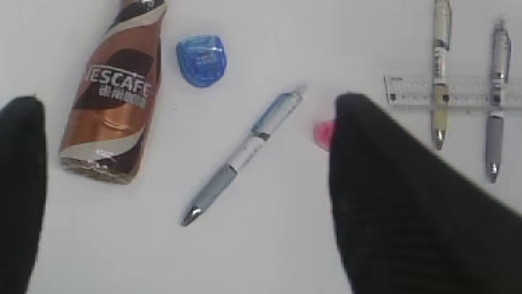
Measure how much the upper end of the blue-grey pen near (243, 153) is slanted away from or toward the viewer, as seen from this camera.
17° away from the viewer.

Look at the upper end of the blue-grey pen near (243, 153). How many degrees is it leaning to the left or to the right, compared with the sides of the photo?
40° to the right.

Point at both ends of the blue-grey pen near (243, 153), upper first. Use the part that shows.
(302, 83) and (183, 226)

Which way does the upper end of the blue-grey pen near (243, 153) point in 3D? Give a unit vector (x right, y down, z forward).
x=0.62, y=-0.72, z=0.31

